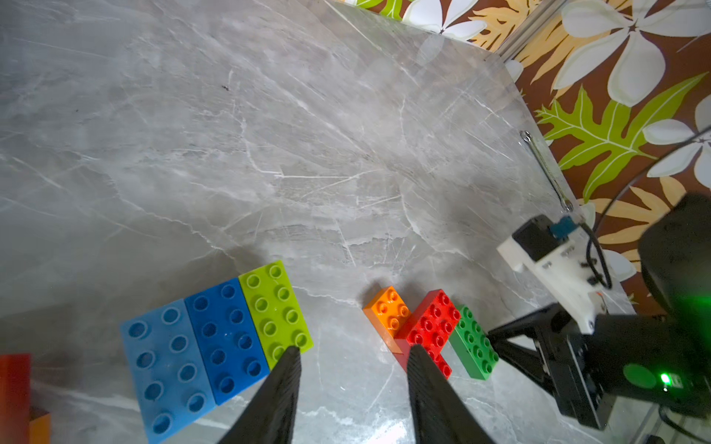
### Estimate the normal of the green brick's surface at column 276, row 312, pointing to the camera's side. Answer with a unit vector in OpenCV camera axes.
(0.42, -0.36, -0.83)

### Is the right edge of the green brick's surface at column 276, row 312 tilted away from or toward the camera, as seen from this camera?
Away.

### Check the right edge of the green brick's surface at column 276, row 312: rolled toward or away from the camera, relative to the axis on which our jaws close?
Away.

